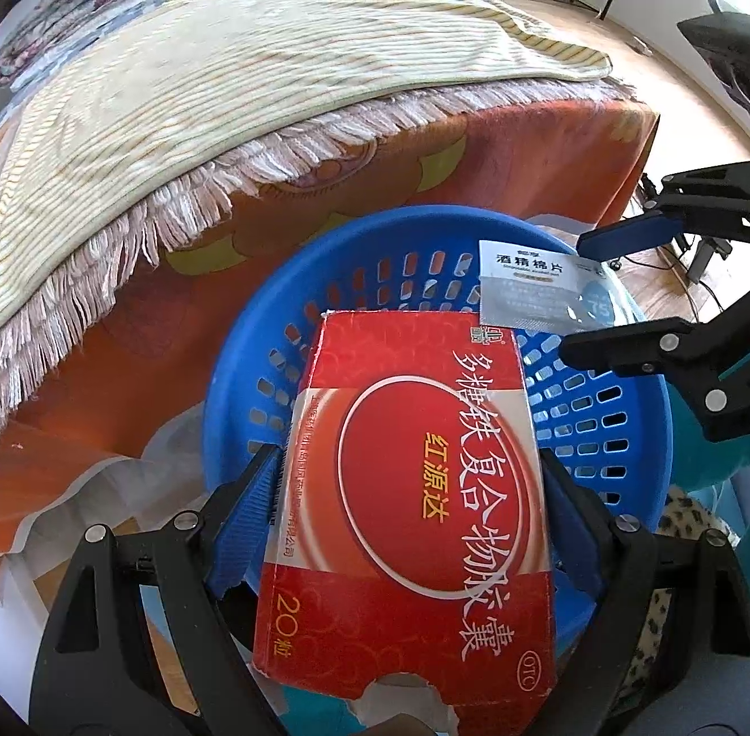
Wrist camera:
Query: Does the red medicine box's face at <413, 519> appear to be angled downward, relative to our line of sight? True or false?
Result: false
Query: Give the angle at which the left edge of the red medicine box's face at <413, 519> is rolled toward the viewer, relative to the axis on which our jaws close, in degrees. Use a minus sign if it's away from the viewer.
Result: -2
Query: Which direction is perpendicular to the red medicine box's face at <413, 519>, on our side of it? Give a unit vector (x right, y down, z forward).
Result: (-0.09, -0.62, -0.78)
